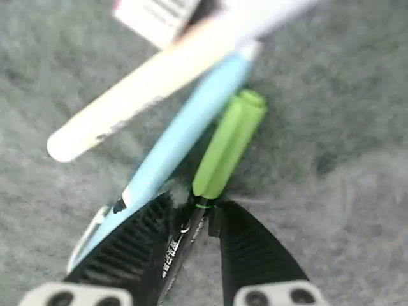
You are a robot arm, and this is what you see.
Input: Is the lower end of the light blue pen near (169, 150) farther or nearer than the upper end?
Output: Farther.
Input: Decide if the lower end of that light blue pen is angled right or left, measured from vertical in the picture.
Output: Left.
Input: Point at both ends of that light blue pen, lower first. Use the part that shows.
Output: (72, 271) and (257, 39)
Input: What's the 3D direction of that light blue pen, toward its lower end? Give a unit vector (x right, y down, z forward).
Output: x=-0.60, y=0.69, z=0.41
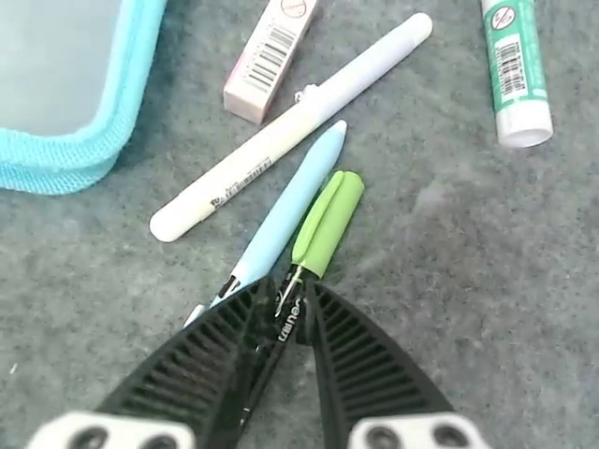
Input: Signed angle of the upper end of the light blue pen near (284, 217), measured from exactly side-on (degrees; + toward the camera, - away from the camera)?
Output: -20
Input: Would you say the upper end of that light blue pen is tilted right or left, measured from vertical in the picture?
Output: Right.
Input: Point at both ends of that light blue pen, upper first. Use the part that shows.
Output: (346, 122) and (222, 313)
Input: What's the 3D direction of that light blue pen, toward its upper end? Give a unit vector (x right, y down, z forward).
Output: x=0.51, y=-0.80, z=0.32
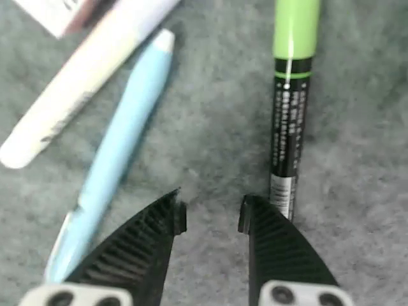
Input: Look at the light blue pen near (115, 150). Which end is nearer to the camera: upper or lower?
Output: Upper.
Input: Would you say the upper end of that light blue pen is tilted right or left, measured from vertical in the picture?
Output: Right.
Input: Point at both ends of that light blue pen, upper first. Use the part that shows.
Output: (168, 30) and (55, 284)
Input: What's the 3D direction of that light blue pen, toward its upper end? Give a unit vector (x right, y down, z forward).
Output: x=0.47, y=-0.79, z=-0.40
